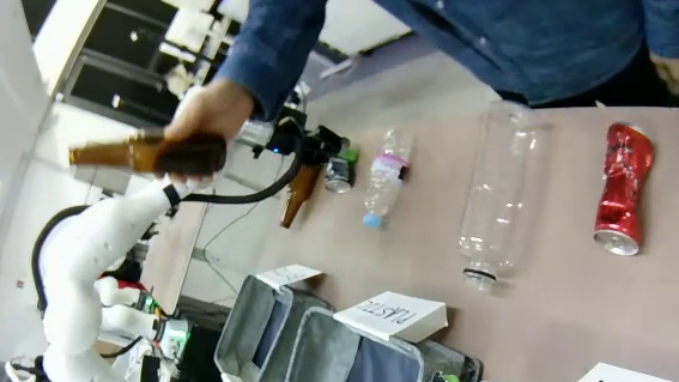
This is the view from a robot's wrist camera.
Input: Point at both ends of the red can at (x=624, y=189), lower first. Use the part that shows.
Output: (x=613, y=253) and (x=630, y=124)
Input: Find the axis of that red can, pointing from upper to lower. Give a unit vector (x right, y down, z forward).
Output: x=-0.33, y=0.90, z=-0.27
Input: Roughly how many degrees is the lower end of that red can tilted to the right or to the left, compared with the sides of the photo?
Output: left by 8 degrees
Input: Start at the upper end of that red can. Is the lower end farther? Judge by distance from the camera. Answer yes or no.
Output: no
